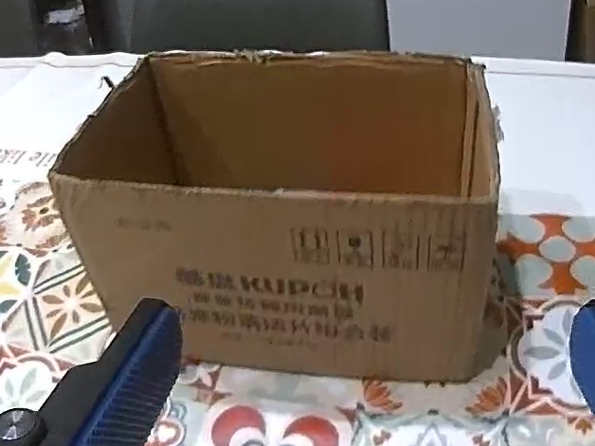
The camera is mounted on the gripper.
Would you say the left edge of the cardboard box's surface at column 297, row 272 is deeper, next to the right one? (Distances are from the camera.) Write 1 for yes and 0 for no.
1

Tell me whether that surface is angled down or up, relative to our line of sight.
Down

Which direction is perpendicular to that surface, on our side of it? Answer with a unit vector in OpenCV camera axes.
x=-0.20, y=0.67, z=-0.71

